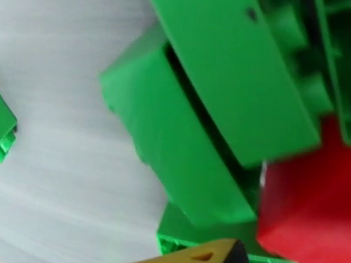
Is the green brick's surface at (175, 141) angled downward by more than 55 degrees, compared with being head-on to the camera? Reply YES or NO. NO
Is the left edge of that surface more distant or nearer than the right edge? More distant
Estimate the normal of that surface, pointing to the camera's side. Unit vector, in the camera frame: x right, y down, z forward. [-0.32, 0.55, -0.77]
